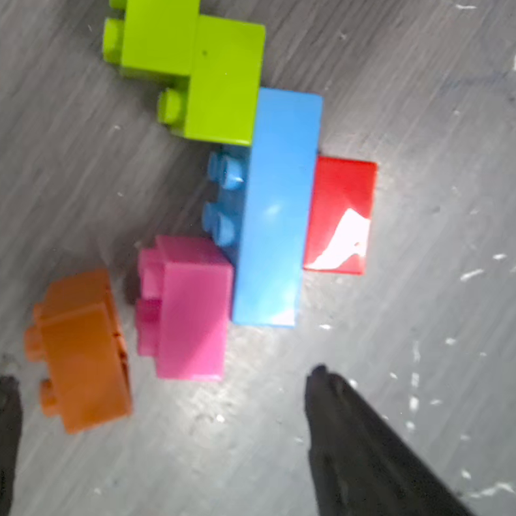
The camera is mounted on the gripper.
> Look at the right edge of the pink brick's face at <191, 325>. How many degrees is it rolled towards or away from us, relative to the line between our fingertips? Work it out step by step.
Normal (right, down, forward): x=0.31, y=0.25, z=-0.91
Line between the fingertips: x=0.97, y=-0.03, z=0.22
Result: Away from us by 6°
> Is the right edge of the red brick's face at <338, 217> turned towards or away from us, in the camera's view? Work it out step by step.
Normal (right, down, forward): x=0.39, y=0.26, z=-0.88
Result: Away from us
